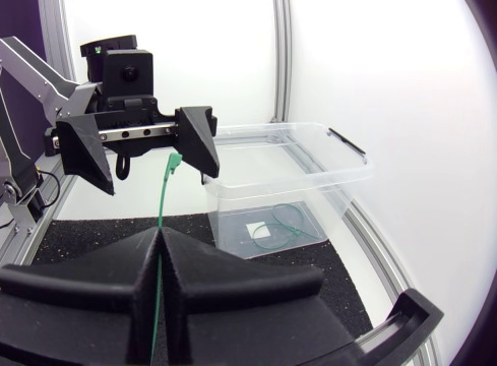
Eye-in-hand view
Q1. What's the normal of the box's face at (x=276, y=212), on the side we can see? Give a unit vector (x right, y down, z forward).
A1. [0.26, 0.70, -0.66]

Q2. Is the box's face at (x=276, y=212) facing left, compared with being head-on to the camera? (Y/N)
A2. N

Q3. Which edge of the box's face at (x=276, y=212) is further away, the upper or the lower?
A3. lower

